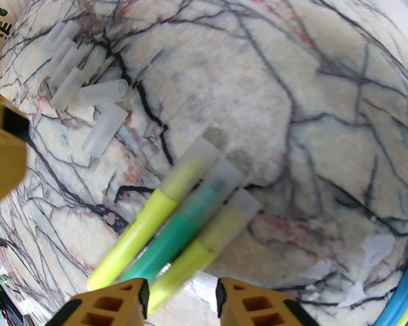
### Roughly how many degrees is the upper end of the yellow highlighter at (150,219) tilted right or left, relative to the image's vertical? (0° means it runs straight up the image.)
39° right

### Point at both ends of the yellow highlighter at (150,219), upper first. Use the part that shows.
(210,142) and (91,291)

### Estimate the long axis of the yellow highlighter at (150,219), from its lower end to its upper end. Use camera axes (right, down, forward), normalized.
x=0.62, y=-0.78, z=-0.03

